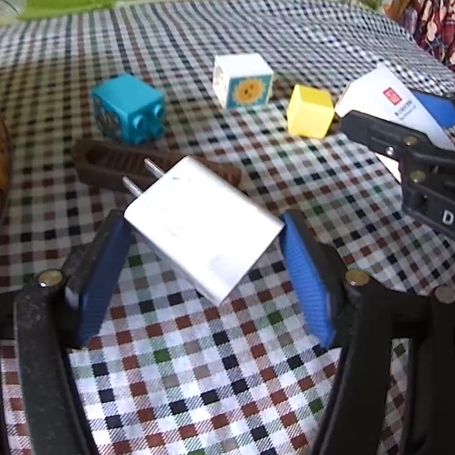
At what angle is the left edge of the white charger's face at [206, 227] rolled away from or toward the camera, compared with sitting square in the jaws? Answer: 2° away
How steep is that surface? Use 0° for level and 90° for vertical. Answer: 14°
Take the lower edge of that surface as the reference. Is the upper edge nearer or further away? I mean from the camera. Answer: further away
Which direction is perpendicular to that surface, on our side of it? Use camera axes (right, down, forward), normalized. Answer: [0.04, -0.34, -0.94]
